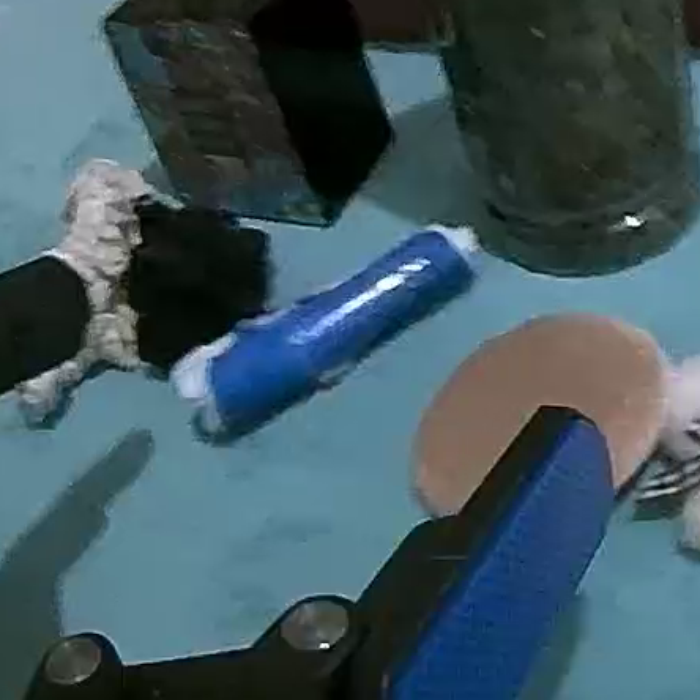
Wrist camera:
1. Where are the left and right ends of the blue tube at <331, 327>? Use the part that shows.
<189, 413> and <476, 243>
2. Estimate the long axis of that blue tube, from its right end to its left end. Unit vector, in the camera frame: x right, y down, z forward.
(-0.86, 0.50, -0.12)
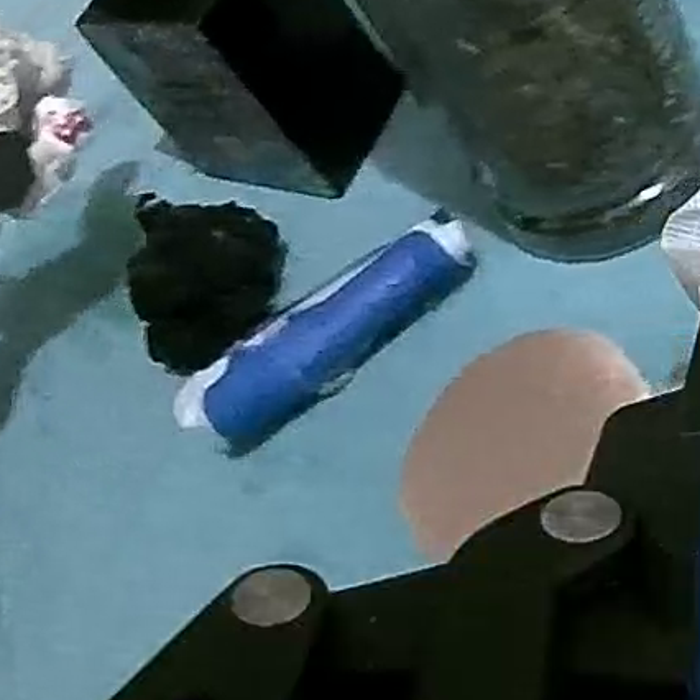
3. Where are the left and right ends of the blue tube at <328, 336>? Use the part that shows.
<192, 441> and <466, 231>
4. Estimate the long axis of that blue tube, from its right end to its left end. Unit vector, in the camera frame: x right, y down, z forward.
(-0.79, 0.60, 0.13)
